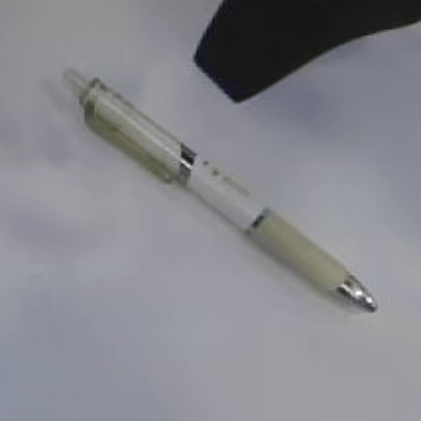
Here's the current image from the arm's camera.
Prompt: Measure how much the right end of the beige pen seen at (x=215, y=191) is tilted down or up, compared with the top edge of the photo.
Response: 36° down

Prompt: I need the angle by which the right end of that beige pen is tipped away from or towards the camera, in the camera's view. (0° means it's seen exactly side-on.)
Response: 2° towards the camera

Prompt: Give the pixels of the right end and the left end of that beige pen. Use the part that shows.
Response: (x=377, y=308) and (x=62, y=79)

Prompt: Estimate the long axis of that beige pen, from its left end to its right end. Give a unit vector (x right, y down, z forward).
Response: (0.79, 0.61, -0.03)

